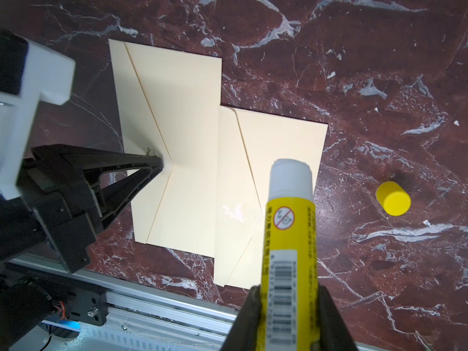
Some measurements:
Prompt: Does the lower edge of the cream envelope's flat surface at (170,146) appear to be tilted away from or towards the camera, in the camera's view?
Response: away

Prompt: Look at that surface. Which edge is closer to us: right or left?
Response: right

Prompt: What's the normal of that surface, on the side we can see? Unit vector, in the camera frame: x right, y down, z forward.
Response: x=-0.33, y=0.33, z=-0.89

